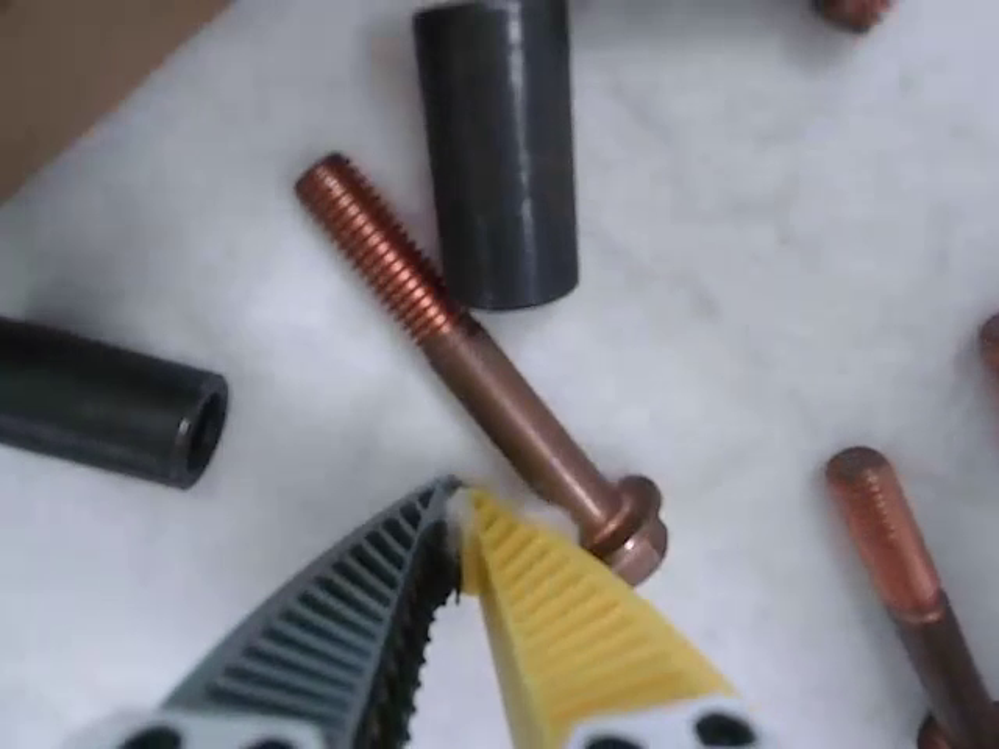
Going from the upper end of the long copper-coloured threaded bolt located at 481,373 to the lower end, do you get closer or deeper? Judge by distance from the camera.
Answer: deeper
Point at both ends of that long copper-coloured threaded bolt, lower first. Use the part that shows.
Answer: 653,571 and 305,172
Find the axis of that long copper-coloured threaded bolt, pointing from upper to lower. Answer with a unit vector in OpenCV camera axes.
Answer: x=0.64, y=0.74, z=0.23
